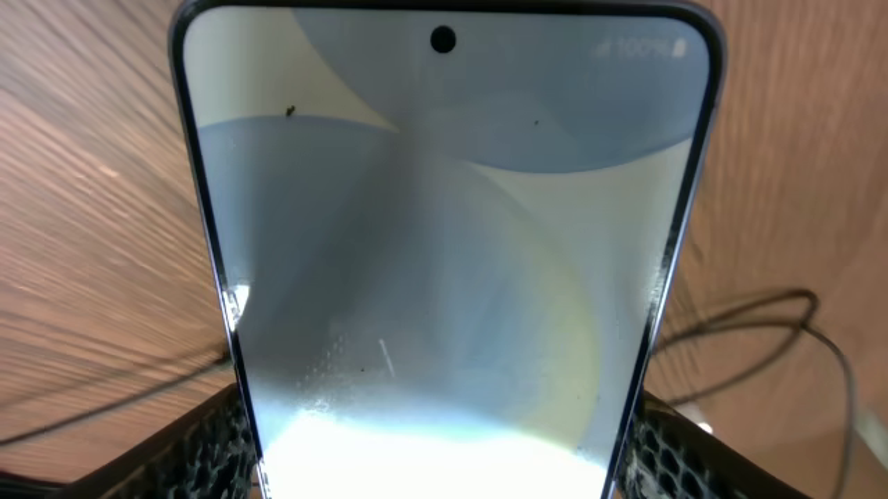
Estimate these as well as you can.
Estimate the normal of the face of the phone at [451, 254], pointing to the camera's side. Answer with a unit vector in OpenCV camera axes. x=-0.05, y=0.40, z=-0.92
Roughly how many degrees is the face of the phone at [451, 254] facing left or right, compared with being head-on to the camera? 2 degrees left
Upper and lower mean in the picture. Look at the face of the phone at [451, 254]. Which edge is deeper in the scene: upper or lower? the lower edge
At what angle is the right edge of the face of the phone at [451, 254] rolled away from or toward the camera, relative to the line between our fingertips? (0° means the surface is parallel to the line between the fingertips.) 3 degrees toward the camera
